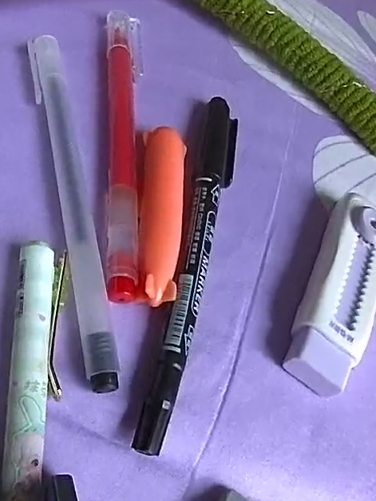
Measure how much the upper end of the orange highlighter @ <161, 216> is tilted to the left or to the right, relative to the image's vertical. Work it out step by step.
Ends: upper <165, 127>; lower <154, 306>
Result: To the right by 4 deg.
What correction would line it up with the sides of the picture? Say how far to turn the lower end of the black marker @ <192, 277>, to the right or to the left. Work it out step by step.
Ends: lower <144, 454>; upper <225, 99>
Result: Turn it to the right by 13 deg.
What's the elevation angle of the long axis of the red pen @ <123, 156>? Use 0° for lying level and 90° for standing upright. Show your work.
Ends: lower <120, 302>; upper <119, 11>
Axis, upper to lower (right, down, forward): (0.03, 0.86, -0.51)
Up: (0.30, -0.49, -0.82)
Result: 0 deg.
